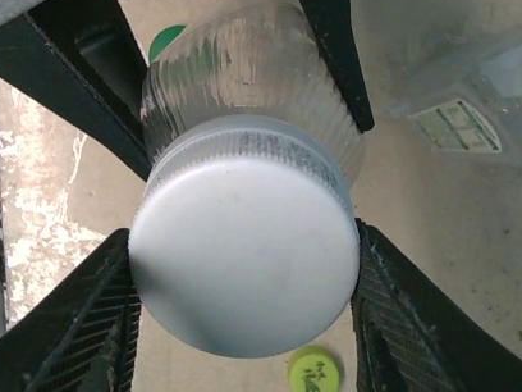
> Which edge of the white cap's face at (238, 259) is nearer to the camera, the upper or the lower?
Upper.
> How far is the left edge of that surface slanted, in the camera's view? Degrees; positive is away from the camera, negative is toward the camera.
4
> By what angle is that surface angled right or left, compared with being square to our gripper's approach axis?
Left by 3 degrees.
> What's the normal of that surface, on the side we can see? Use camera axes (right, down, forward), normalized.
[-0.02, 0.42, -0.91]
